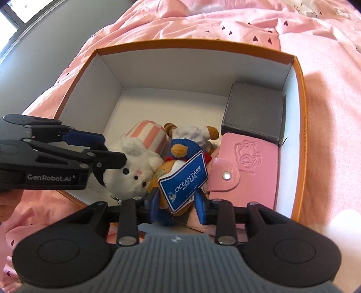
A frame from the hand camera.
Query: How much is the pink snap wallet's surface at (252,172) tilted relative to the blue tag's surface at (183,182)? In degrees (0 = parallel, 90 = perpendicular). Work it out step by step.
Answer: Normal (right, down, forward): [-0.10, -0.37, -0.92]
Other normal: [0.50, 0.08, -0.86]
Result: 44°
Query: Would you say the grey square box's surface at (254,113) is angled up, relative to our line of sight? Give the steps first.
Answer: Normal (right, down, forward): [-0.25, -0.35, -0.90]
Result: yes
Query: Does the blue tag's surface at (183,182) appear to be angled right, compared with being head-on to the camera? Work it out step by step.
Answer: Normal (right, down, forward): [0.50, 0.08, -0.86]
Result: yes
